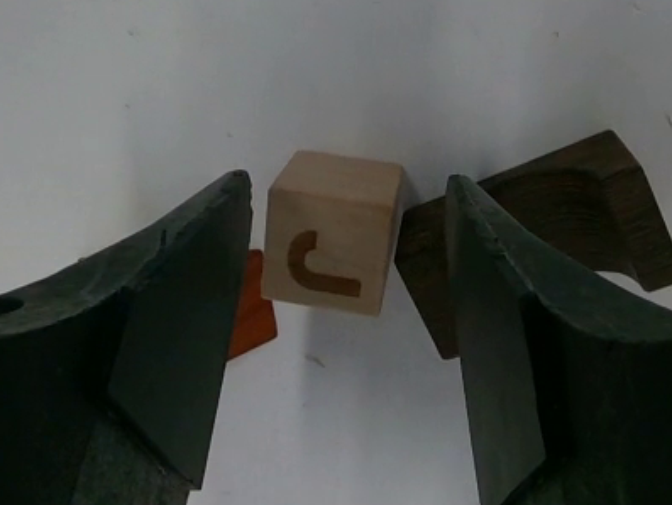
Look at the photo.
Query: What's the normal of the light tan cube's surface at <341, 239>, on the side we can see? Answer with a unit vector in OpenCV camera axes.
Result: (-0.22, 0.43, -0.88)
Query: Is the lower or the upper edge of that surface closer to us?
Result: The upper edge
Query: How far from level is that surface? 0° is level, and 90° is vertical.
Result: 3 degrees
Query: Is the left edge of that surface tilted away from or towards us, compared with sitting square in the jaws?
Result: Away from us
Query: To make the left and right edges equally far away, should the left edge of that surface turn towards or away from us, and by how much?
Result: Turn it 14 degrees towards us
